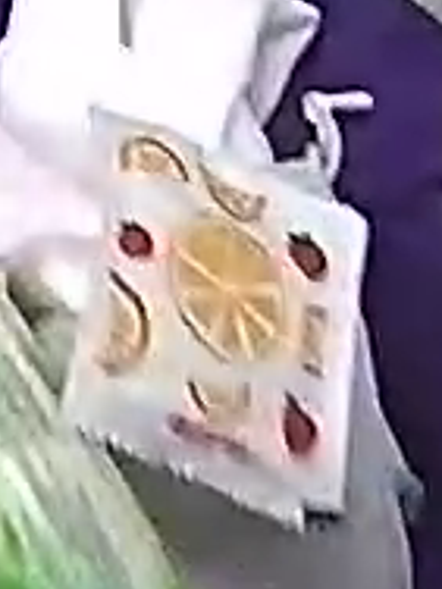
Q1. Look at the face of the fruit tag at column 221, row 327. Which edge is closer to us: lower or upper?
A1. The lower edge

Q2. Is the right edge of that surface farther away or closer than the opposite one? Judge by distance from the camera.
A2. Farther away

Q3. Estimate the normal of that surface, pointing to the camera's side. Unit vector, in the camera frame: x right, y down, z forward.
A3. [0.71, -0.30, -0.64]

